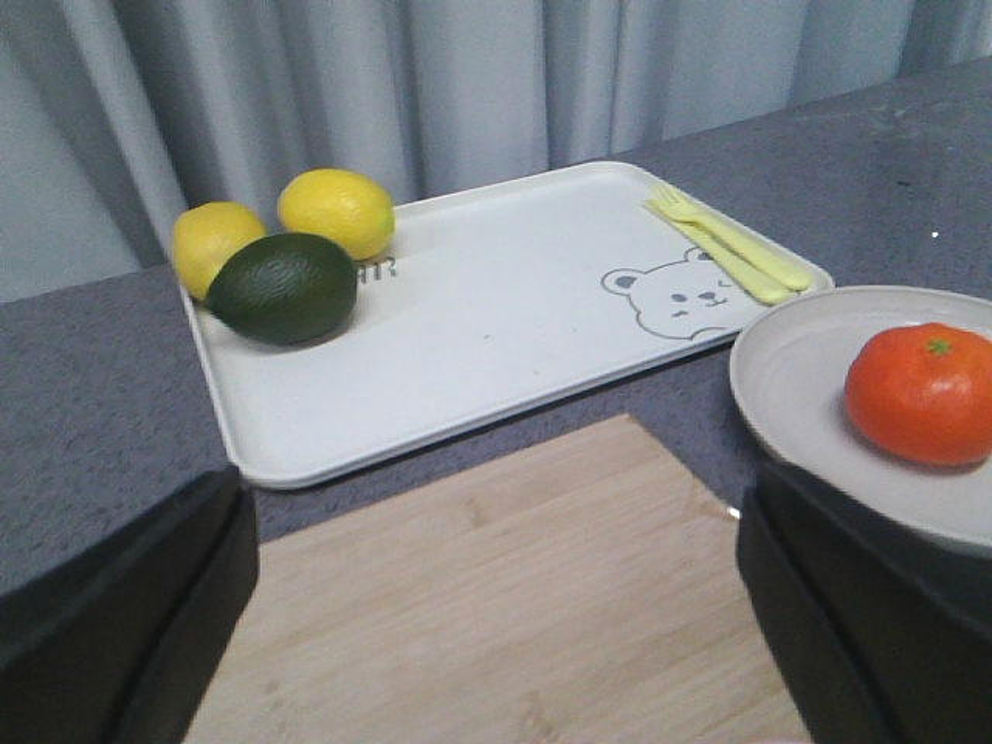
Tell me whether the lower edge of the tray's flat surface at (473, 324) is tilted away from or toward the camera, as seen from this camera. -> toward
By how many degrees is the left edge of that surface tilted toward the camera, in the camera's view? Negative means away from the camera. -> -6
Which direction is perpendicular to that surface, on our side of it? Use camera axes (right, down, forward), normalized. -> (-0.05, -0.80, -0.60)
